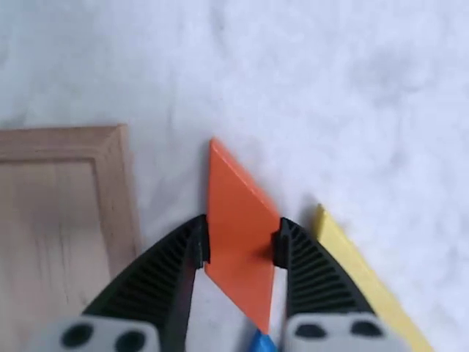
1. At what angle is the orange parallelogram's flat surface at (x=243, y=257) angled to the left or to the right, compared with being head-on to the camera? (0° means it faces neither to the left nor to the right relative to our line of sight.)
to the left by 1 degree
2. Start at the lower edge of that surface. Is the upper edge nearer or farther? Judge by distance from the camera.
nearer
